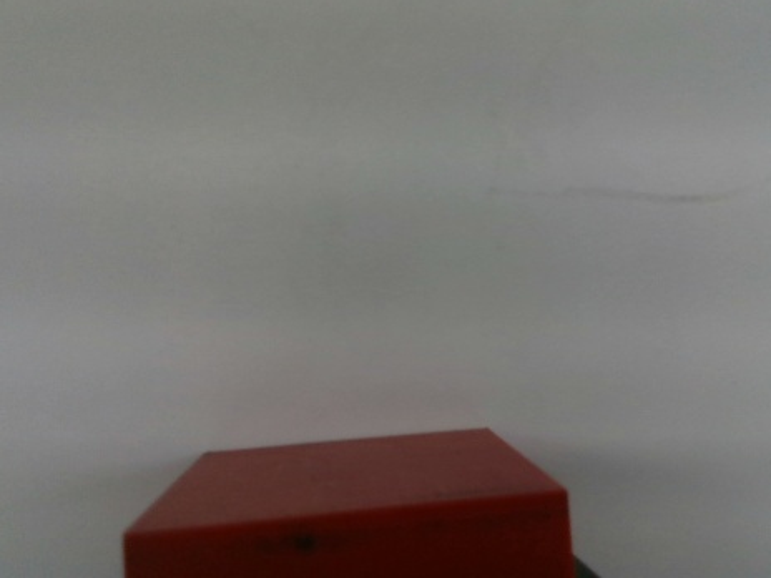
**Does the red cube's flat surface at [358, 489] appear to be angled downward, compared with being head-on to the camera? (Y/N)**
N

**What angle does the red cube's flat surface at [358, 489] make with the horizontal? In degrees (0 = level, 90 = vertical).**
86 degrees

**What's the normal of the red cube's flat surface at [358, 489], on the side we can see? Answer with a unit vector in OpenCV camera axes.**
x=-0.06, y=-1.00, z=-0.03

